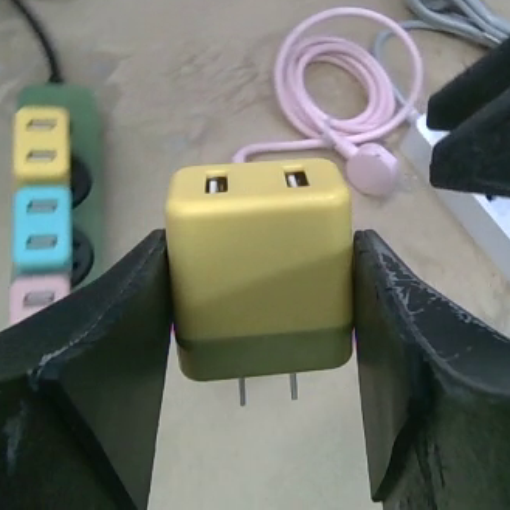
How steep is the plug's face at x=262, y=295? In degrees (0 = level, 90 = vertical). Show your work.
Normal (right, down, forward): (0.04, 0.43, -0.90)
Up: (0.30, -0.32, -0.90)
Result: 47 degrees
